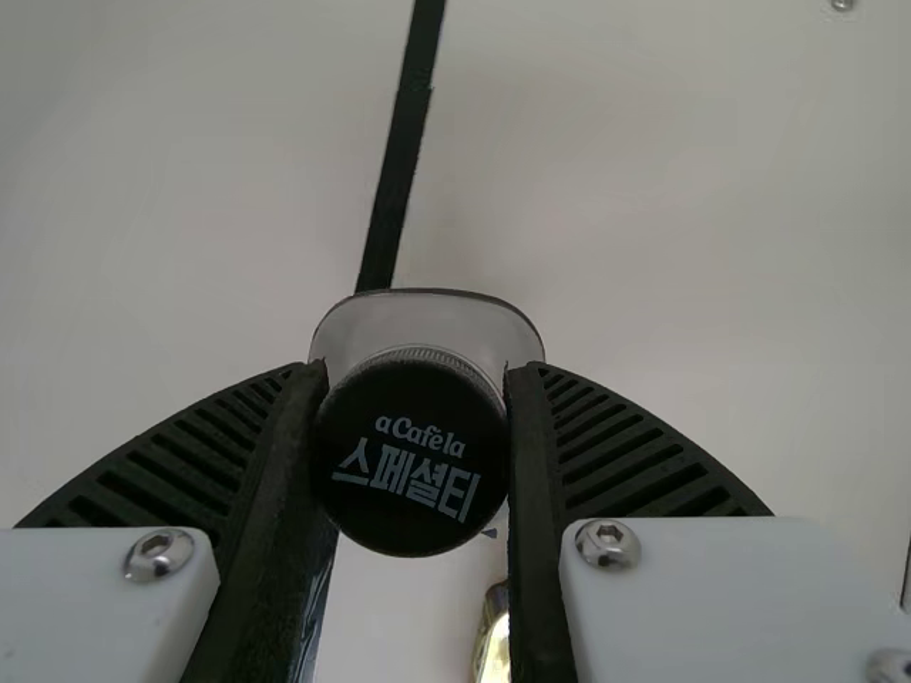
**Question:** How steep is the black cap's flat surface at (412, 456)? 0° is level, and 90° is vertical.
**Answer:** 7°

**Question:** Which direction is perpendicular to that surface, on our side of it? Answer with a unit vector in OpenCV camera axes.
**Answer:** x=-0.05, y=0.06, z=-1.00

